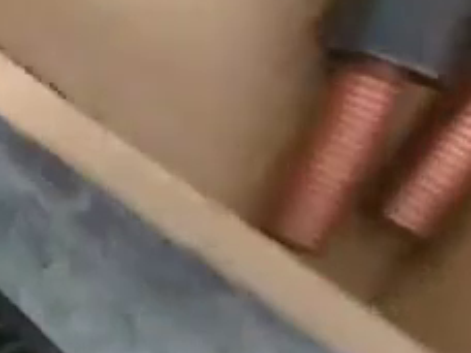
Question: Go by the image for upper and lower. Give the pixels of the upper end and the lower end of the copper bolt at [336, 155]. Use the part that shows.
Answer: [379, 61] and [294, 247]

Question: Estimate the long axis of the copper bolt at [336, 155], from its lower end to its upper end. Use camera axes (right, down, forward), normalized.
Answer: (0.40, -0.91, 0.09)

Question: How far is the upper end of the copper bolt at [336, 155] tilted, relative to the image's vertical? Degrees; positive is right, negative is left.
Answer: 25

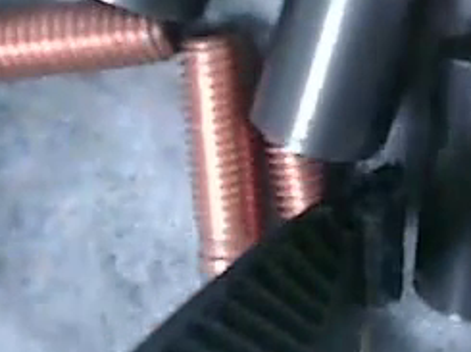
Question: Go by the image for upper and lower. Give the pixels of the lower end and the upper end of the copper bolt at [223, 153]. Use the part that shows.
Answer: [232, 273] and [214, 36]

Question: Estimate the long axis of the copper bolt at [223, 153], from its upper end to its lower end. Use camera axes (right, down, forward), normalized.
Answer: (0.09, 0.97, 0.24)

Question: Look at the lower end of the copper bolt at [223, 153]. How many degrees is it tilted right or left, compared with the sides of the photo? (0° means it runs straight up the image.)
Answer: right by 4 degrees

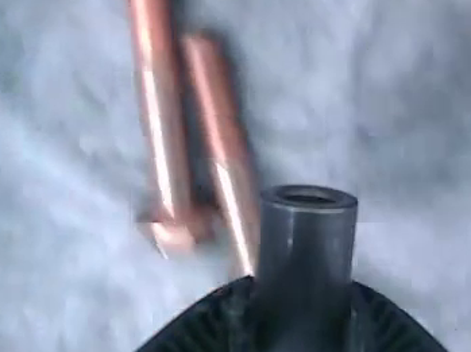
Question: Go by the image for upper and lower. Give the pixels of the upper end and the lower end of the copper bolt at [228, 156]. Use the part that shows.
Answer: [200, 32] and [254, 274]

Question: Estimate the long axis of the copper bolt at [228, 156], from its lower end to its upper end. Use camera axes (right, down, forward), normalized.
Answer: (-0.20, -0.95, -0.24)

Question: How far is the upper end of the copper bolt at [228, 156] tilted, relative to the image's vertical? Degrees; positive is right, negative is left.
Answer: -13

